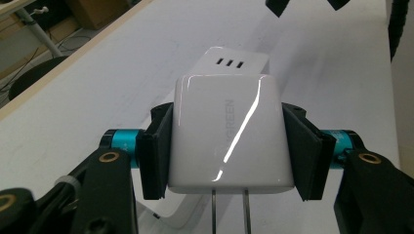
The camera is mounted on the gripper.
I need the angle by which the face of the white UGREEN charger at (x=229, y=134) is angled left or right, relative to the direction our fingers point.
left by 4°
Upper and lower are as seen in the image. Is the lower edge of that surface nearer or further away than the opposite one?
nearer
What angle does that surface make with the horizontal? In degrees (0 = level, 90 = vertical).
19°
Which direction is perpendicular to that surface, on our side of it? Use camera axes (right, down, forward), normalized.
x=-0.05, y=-0.40, z=-0.91
